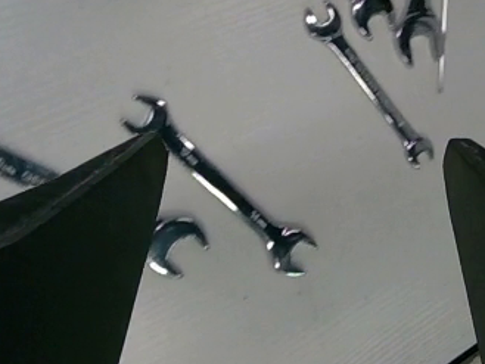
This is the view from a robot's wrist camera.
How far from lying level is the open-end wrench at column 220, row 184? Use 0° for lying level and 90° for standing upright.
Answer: 0°.
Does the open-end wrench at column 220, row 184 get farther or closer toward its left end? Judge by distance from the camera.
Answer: Closer.
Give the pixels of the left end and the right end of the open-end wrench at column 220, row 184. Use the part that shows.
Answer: column 132, row 98 and column 307, row 269
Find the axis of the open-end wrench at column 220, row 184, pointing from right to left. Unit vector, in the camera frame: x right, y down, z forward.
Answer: x=-0.67, y=-0.67, z=-0.32
